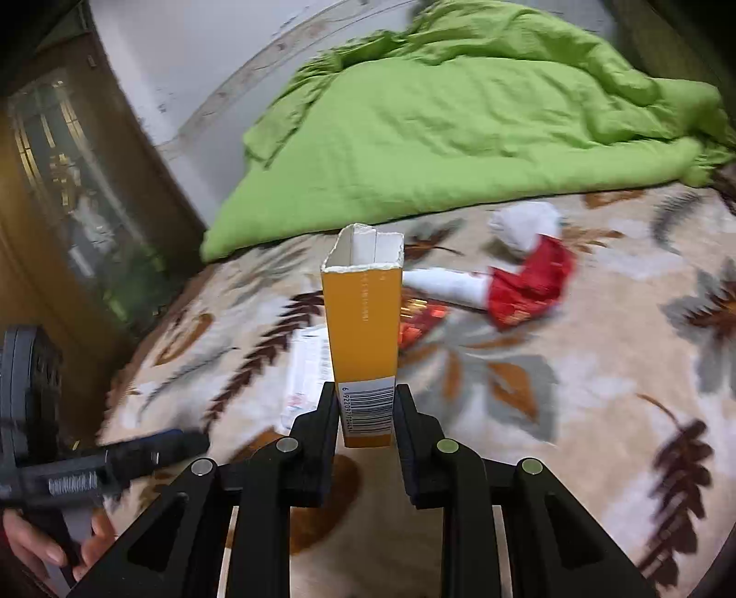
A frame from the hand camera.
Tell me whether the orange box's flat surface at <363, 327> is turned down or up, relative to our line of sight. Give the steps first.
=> Normal (right, down, forward): [0.04, 0.50, -0.86]
Result: down
